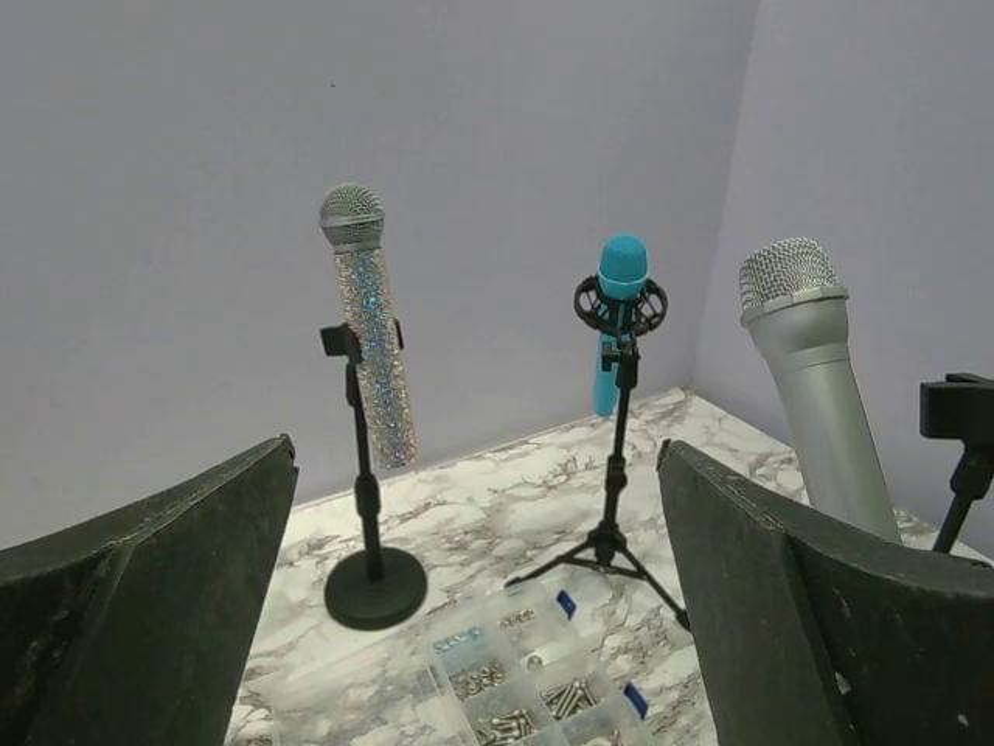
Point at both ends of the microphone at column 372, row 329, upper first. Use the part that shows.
column 345, row 184 and column 398, row 467
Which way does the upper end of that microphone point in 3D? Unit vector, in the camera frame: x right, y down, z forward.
(-0.12, -0.94, -0.31)
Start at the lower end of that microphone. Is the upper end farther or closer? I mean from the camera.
closer
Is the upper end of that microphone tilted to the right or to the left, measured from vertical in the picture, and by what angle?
11° left
